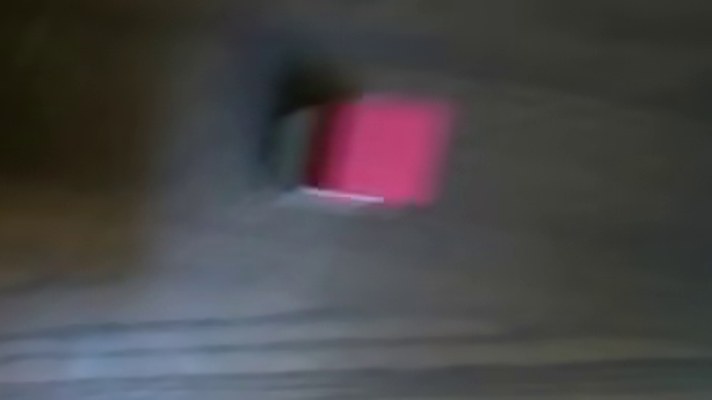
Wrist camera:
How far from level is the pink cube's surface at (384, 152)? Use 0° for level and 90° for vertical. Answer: 2 deg
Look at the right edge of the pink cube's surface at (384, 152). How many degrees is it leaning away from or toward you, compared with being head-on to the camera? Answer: 25 deg away
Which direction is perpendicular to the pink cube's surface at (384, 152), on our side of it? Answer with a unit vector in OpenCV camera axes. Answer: [0.40, 0.03, -0.92]
